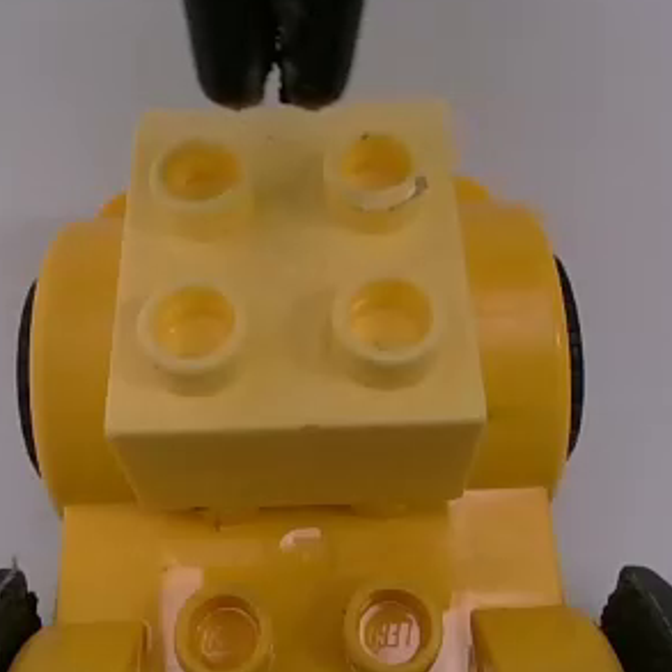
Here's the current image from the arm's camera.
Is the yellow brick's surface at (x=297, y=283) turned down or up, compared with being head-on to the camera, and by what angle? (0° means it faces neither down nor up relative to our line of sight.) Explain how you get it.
Normal (right, down, forward): (0.02, -0.37, -0.93)
Result: 25 degrees up
